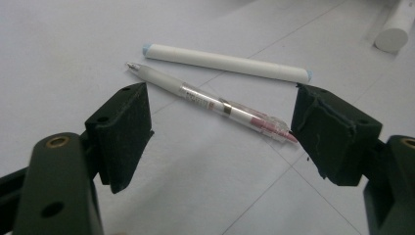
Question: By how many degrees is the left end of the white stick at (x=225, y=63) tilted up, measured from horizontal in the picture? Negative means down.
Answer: 9

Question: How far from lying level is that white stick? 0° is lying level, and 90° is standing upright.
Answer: 0 degrees

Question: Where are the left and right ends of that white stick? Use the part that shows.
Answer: (x=143, y=49) and (x=311, y=77)

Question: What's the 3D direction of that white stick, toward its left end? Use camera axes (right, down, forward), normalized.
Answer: (-0.99, -0.17, 0.02)

